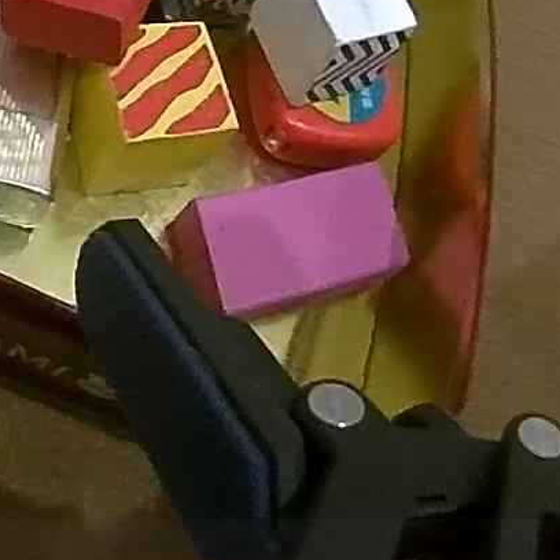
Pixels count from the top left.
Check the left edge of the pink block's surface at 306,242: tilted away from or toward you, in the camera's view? toward
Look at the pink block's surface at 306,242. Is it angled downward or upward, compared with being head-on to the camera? up
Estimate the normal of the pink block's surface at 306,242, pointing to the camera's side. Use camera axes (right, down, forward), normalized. x=0.47, y=-0.27, z=-0.84
